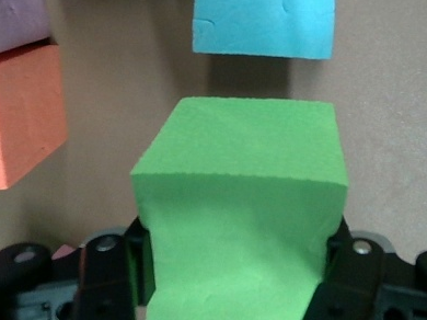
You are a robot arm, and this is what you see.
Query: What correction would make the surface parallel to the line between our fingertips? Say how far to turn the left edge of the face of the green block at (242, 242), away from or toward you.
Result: Turn it 1 degree toward me.
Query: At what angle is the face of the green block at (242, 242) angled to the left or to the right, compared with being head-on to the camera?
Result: 6 degrees to the left.
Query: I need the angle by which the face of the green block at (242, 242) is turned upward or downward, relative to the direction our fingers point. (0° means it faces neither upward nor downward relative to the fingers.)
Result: 10 degrees downward.
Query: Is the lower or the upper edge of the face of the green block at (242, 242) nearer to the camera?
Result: The upper edge.
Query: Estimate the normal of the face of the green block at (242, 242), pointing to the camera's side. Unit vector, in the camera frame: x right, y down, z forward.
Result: x=-0.15, y=0.47, z=-0.87
